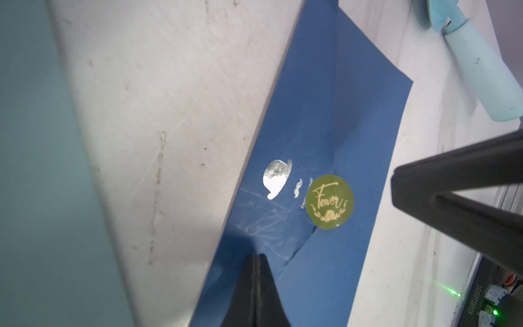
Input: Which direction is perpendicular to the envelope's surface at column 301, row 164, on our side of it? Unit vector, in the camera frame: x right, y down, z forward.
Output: x=0.44, y=0.05, z=-0.90
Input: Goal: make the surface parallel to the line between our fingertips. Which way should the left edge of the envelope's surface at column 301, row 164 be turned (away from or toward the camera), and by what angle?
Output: Turn it away from the camera by 25 degrees
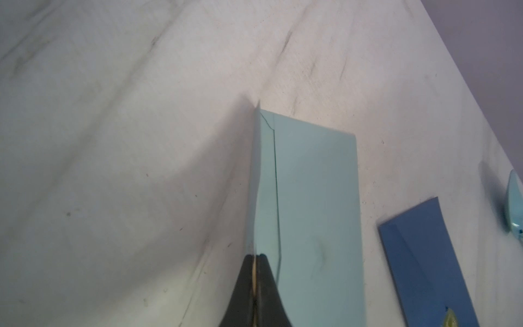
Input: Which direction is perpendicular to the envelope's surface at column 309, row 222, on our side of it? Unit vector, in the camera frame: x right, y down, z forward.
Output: x=0.38, y=-0.17, z=-0.91
